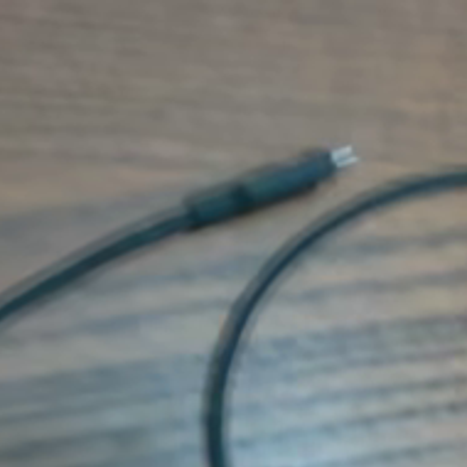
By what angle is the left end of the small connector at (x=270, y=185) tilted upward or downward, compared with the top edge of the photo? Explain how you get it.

Ends: left (x=186, y=216); right (x=355, y=154)
Result: 20 degrees downward.

